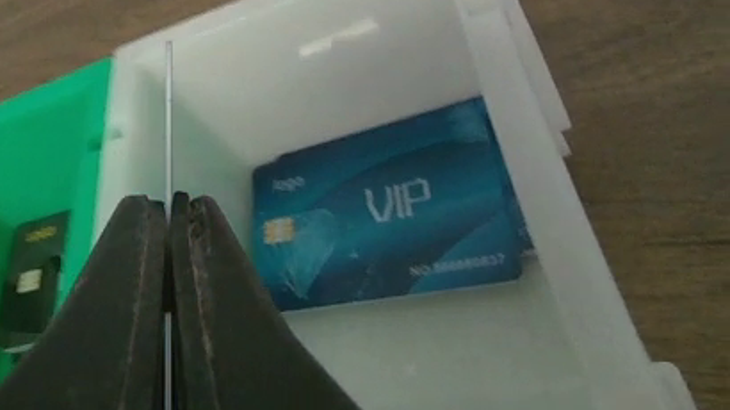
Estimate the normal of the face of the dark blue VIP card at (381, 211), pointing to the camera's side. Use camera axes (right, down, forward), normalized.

[-0.36, -0.36, -0.86]

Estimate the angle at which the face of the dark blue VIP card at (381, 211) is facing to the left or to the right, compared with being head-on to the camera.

To the left by 22°

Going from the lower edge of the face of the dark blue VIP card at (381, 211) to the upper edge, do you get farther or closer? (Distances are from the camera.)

Farther

